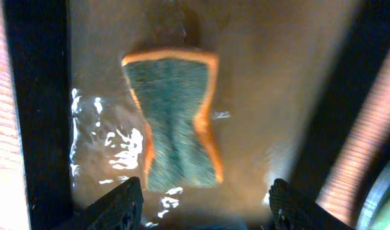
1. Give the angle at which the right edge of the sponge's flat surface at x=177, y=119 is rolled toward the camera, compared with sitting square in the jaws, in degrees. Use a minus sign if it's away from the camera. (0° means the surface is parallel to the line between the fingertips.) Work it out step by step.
Normal (right, down, forward): (0.07, 0.34, -0.94)
Line between the fingertips: (1.00, 0.01, -0.05)
Result: -7
